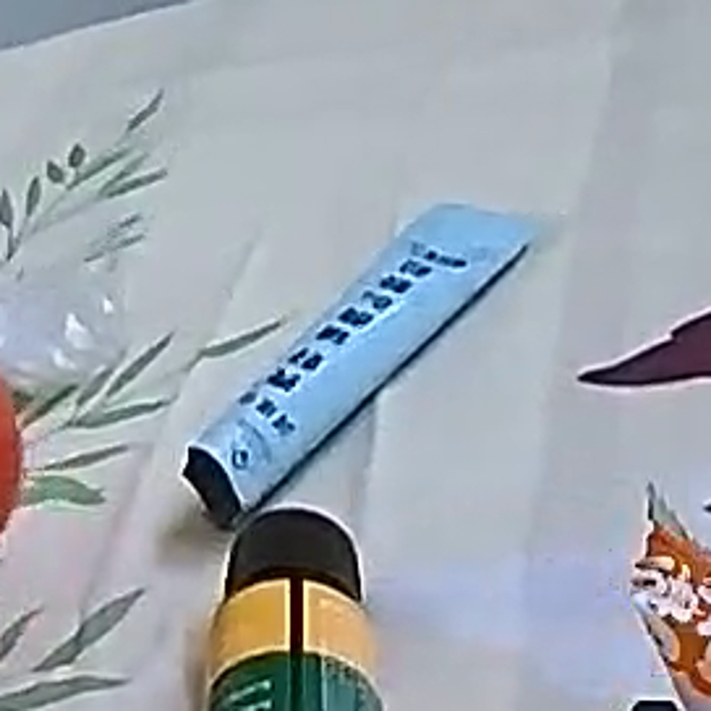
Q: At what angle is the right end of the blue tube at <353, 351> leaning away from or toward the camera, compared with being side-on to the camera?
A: 41 degrees away from the camera
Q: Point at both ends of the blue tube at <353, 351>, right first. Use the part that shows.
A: <508, 200> and <202, 504>
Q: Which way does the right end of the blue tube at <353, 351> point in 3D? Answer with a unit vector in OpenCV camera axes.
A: (0.55, -0.54, 0.64)
